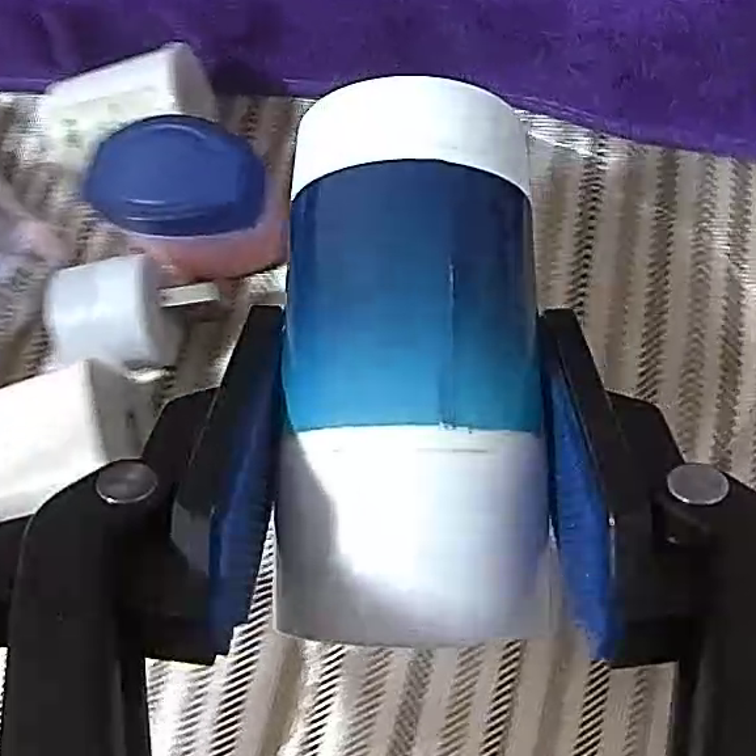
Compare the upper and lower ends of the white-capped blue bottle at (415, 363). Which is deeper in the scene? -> Upper
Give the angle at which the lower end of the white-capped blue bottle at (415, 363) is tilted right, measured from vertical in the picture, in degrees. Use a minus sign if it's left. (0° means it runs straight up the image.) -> 0
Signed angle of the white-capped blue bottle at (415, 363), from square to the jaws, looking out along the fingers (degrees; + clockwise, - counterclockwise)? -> 0
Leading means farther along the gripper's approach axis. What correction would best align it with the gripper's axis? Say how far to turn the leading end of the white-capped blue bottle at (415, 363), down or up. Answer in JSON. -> {"turn": "down", "degrees": 49}
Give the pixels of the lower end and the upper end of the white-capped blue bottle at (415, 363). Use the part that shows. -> (413, 646) and (416, 77)
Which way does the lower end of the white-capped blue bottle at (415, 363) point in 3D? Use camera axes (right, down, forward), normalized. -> (-0.02, 0.99, -0.14)
